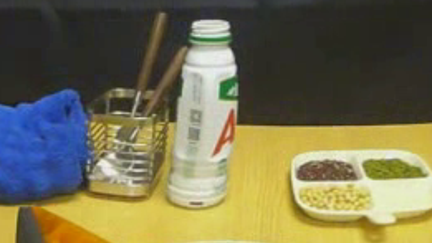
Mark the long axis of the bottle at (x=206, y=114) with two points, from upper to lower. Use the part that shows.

(x=211, y=20) and (x=194, y=207)

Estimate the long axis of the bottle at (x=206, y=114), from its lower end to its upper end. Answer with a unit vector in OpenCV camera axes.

[0.07, -0.96, -0.25]

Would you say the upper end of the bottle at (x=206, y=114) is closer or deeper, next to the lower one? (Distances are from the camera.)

closer

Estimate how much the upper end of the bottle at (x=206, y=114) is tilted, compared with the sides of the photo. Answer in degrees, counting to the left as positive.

-5

